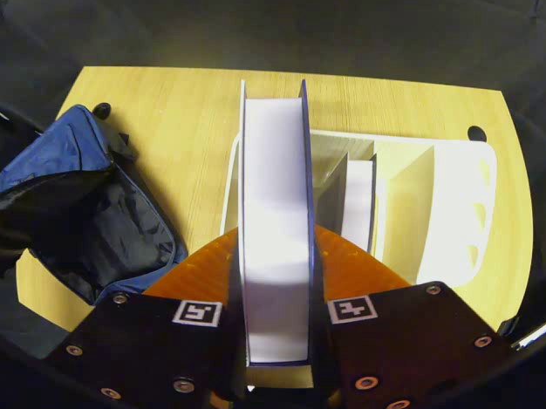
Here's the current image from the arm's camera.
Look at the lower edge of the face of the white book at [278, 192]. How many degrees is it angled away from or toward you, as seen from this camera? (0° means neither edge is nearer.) 8° toward me.
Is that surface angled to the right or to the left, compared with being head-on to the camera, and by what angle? 0°.
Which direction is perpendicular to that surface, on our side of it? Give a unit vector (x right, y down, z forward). [-0.01, -0.09, -1.00]
